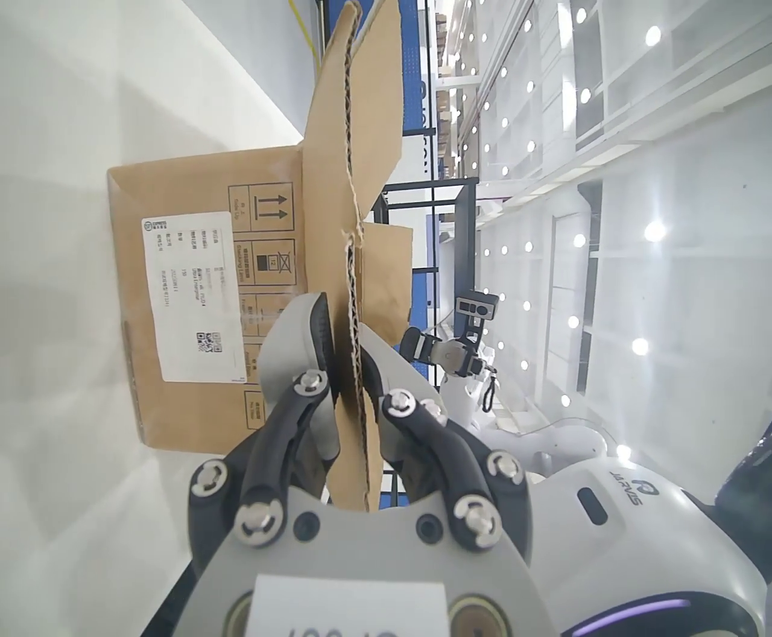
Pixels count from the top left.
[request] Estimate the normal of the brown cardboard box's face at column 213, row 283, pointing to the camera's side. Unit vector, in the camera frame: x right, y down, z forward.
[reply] [-0.03, 0.16, -0.99]
